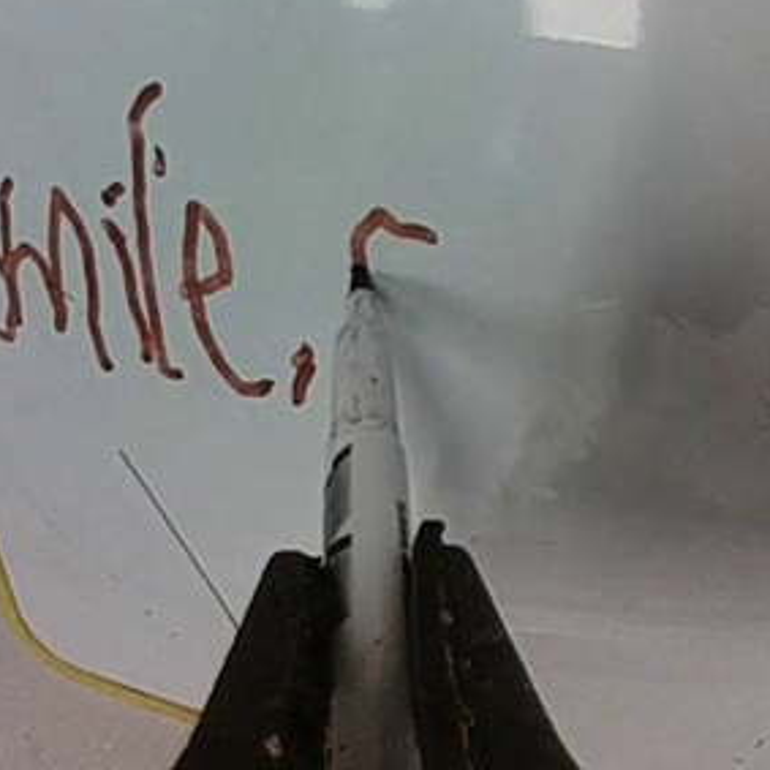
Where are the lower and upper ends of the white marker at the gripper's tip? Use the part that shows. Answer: (375, 769) and (359, 267)
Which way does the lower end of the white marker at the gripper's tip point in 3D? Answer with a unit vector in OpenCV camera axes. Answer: (0.04, 0.52, -0.85)
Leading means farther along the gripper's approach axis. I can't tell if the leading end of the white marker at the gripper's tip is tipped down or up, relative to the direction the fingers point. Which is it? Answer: down
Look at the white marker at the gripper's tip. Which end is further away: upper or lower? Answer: upper
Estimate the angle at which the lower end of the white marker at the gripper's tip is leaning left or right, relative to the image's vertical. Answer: 2 deg right
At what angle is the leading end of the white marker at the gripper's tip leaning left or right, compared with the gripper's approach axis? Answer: 1 deg left
